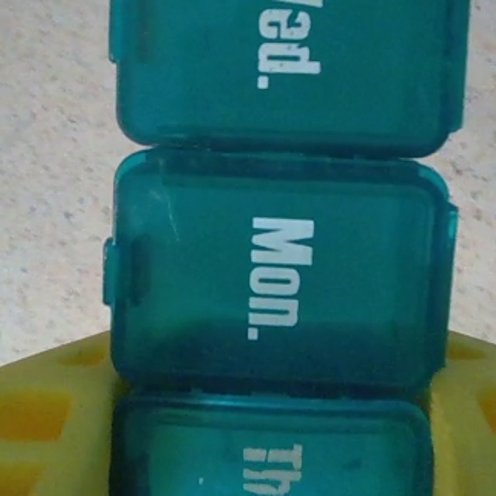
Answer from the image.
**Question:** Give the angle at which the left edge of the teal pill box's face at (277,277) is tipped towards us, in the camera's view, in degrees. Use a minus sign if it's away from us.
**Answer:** -1

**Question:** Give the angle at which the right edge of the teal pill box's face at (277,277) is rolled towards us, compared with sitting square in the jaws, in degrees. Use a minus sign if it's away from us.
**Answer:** 2

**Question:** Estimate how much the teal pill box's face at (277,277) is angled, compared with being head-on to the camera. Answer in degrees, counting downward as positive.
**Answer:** 18

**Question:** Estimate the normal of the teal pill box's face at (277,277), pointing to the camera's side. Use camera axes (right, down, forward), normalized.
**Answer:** [-0.06, 0.26, -0.96]

